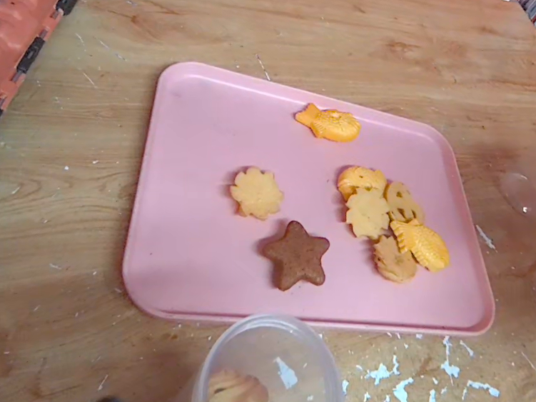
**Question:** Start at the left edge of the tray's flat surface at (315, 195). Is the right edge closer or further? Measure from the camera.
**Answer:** Further

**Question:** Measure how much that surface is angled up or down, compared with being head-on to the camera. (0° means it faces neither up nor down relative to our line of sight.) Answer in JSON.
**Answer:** {"direction": "up", "degrees": 35}

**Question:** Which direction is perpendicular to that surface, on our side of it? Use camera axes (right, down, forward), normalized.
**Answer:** x=0.30, y=-0.52, z=-0.80

